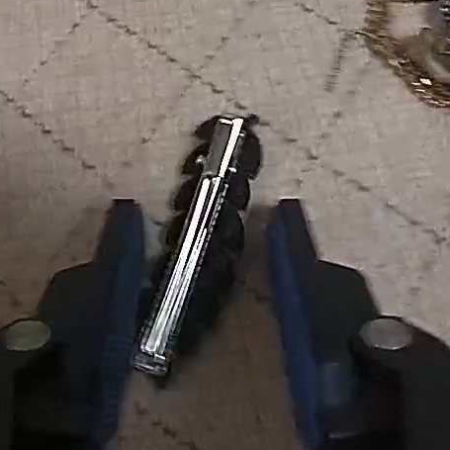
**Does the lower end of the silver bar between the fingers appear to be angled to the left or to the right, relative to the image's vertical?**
Left

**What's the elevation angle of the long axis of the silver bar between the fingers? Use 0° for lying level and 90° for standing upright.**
0 degrees

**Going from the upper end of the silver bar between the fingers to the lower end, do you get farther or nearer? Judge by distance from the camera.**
Nearer

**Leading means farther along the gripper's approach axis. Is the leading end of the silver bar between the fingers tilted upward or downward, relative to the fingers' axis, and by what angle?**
42 degrees up

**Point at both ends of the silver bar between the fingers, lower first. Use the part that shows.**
x=147, y=373 and x=237, y=114

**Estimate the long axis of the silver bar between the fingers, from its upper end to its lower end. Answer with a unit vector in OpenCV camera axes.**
(-0.29, 0.91, -0.30)

